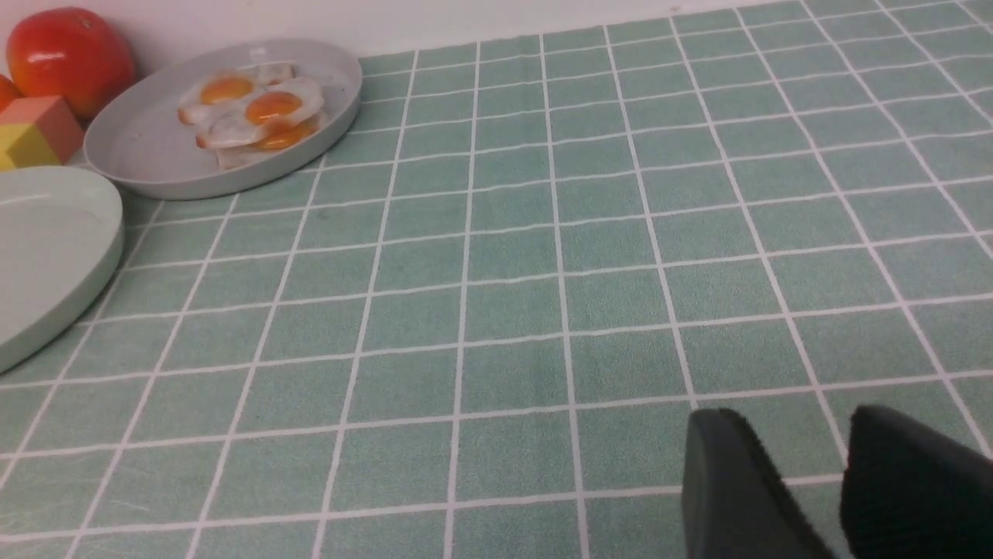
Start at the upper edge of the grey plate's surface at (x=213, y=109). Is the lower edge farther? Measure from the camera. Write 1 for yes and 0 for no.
0
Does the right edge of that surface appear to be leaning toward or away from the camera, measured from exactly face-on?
Toward
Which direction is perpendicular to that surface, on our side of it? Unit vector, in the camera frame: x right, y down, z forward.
(-0.21, -0.68, -0.70)
